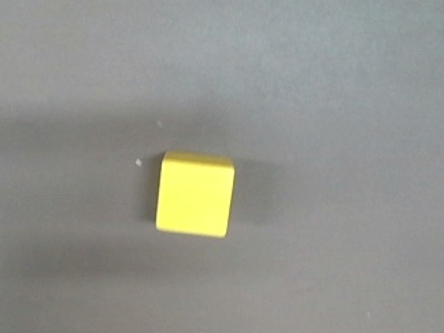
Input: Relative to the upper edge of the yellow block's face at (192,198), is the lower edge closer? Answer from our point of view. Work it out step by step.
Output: Normal (right, down, forward): x=0.04, y=0.13, z=-0.99
Result: nope
